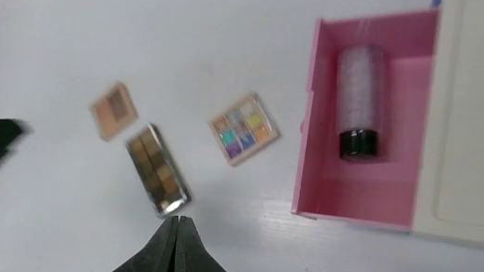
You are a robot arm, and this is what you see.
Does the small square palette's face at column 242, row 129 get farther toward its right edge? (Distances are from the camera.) no
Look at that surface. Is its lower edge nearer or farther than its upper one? nearer
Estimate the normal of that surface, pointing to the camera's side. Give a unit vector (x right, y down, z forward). x=-0.36, y=-0.26, z=-0.90
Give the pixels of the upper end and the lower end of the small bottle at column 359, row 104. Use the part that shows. column 361, row 46 and column 357, row 160
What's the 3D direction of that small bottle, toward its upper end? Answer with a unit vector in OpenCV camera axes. x=0.07, y=-0.97, z=0.24
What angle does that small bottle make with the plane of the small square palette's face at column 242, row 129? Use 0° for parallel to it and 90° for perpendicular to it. 1°
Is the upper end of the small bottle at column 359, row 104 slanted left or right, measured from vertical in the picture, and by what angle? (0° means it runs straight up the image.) right by 2°
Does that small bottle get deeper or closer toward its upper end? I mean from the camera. deeper
